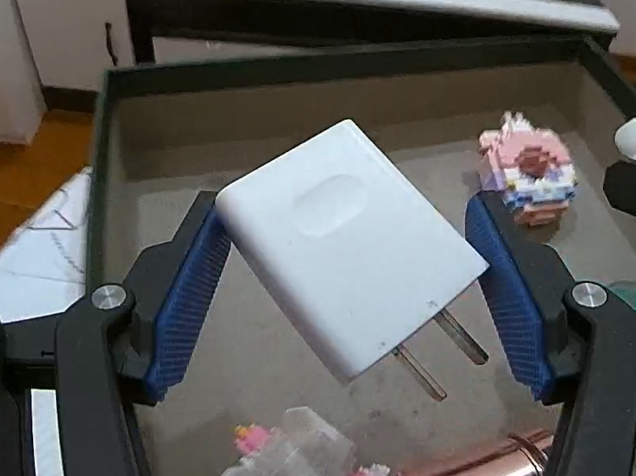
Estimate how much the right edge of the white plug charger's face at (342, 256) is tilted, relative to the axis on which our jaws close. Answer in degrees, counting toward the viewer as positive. -4
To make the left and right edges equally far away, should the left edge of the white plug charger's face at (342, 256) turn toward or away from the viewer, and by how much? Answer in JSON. {"turn": "away", "degrees": 5}
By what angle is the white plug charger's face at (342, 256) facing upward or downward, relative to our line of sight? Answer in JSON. {"direction": "up", "degrees": 23}
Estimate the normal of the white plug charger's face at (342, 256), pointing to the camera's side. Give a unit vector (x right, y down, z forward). (0.04, -0.42, -0.91)
